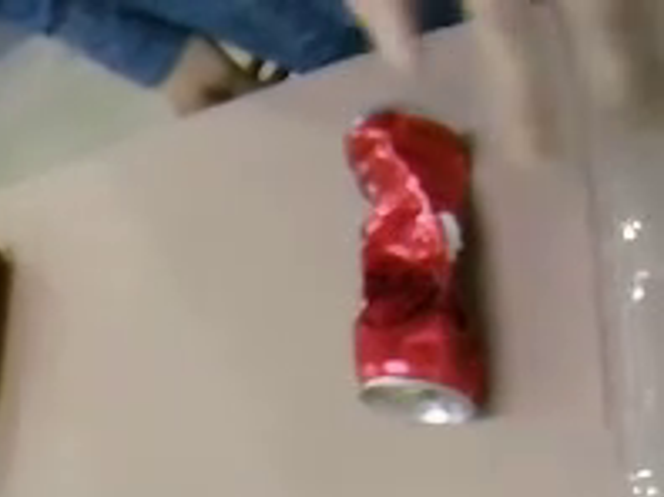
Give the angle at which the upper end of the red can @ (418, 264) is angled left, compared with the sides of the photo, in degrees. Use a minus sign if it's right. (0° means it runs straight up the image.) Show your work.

Ends: upper (408, 109); lower (420, 420)
Result: 2

